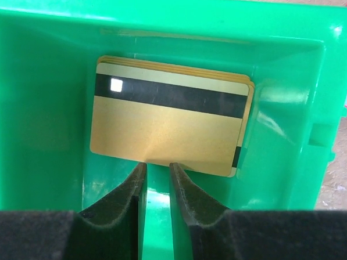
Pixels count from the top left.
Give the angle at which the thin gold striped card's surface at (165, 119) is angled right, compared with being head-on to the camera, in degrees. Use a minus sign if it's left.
-6

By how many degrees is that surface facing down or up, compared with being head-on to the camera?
13° down

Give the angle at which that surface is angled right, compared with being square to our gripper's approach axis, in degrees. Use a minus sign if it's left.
-8

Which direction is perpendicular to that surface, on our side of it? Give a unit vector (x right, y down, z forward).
[-0.07, 0.27, -0.96]

